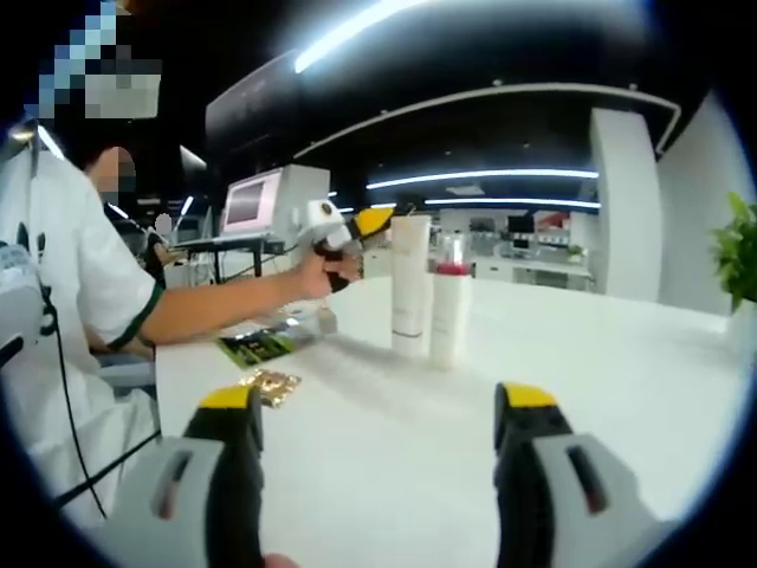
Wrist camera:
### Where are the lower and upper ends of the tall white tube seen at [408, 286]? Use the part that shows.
[406, 356] and [409, 215]

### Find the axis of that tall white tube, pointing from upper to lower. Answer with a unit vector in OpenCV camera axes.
x=-0.01, y=0.99, z=0.12

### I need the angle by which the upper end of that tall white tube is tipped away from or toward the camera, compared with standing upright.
4 deg away from the camera

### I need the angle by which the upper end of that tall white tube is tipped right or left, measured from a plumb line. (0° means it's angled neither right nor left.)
1 deg left

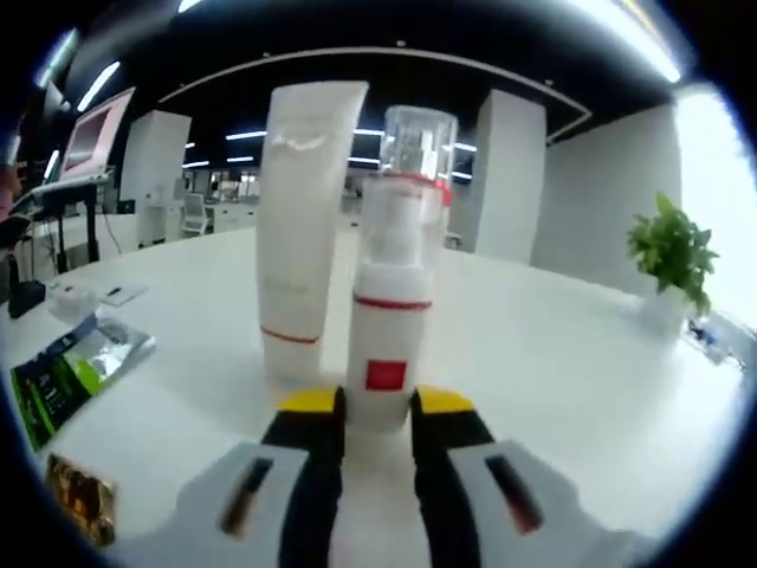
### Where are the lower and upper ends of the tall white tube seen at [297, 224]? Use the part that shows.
[296, 378] and [321, 75]

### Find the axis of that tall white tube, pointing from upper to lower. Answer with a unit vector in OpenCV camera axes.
x=-0.11, y=0.96, z=0.24

